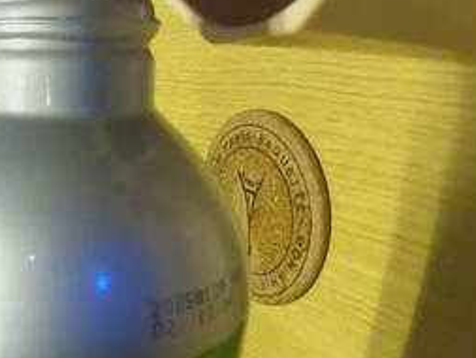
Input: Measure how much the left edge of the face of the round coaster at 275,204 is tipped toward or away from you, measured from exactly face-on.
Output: 52 degrees away
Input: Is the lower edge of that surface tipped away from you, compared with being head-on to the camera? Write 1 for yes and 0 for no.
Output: 1
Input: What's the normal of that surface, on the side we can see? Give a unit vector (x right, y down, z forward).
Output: [-0.82, 0.08, -0.57]
